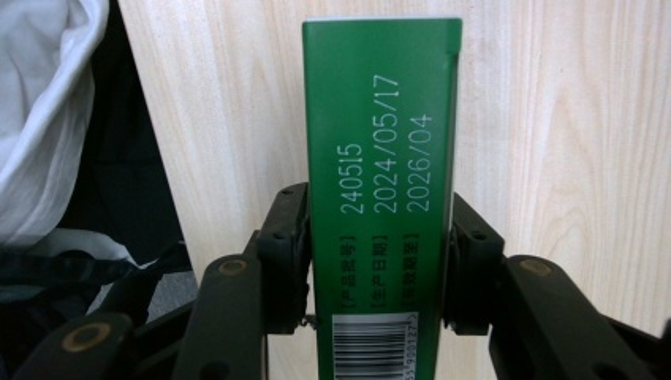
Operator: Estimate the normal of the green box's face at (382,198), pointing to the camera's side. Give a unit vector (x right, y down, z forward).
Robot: [0.01, 0.29, -0.96]
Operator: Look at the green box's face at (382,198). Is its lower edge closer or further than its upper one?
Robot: Further
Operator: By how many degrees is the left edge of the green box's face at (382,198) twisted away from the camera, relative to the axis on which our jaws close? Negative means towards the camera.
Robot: 0
